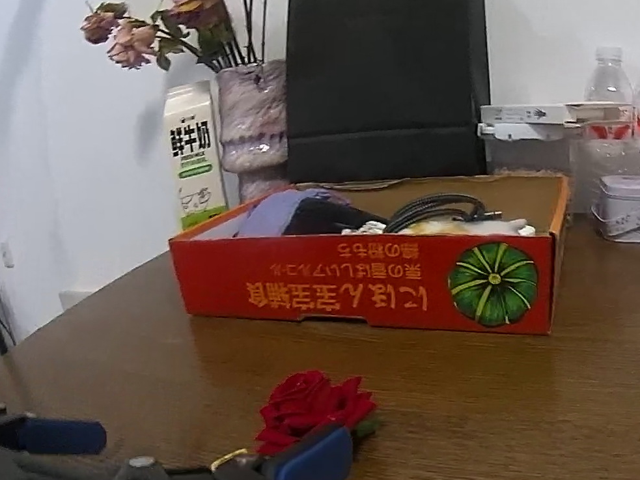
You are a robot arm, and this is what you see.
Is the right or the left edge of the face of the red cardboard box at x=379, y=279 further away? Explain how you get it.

Normal (right, down, forward): [-0.47, 0.33, -0.82]
Result: The left edge.

